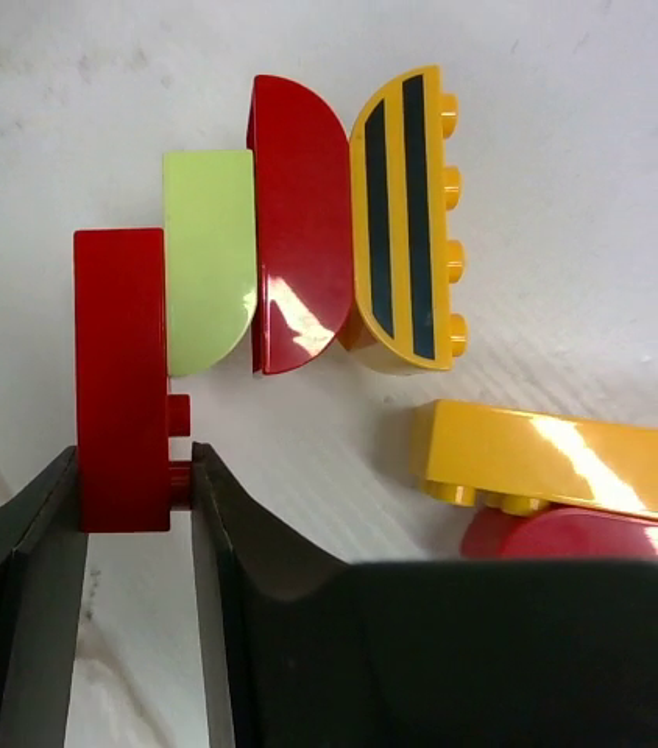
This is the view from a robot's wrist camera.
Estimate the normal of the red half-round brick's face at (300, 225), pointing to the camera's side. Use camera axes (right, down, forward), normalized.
[0.17, -0.04, -0.98]

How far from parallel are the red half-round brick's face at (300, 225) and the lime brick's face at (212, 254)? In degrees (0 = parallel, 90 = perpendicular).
2°

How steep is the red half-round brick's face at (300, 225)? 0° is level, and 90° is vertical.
10°

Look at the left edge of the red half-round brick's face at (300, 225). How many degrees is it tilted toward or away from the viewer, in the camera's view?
7° toward

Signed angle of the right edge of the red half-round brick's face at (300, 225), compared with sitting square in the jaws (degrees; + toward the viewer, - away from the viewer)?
5

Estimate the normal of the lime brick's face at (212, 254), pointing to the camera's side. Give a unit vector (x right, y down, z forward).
[0.20, -0.04, -0.98]

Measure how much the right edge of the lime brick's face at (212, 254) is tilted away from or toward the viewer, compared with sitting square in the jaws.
3° toward

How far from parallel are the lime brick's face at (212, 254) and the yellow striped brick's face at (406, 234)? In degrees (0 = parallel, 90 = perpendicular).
1°

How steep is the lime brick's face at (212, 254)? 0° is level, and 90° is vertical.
11°

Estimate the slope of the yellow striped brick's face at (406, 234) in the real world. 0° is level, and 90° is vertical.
12°

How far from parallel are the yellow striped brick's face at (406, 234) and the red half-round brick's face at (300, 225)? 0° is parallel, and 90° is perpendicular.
3°

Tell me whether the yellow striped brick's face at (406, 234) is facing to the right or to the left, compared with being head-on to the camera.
right

